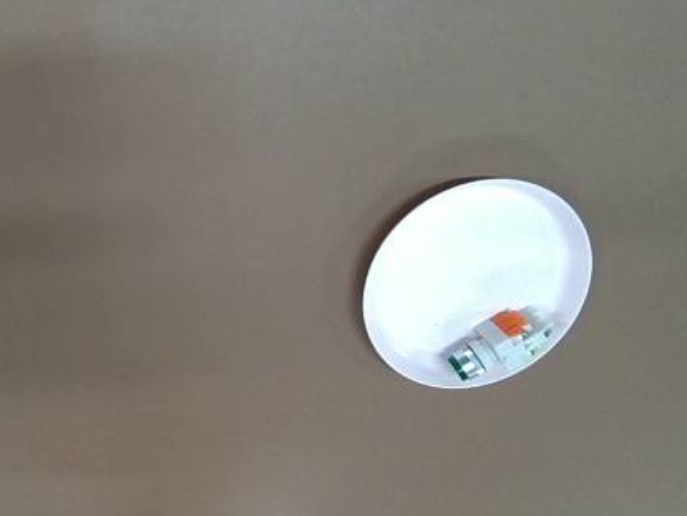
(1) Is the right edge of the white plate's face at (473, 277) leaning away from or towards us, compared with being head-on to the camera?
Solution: away from us
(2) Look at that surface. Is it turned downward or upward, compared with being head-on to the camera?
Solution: downward
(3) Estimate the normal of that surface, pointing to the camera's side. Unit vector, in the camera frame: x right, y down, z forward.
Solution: x=0.27, y=0.34, z=-0.90
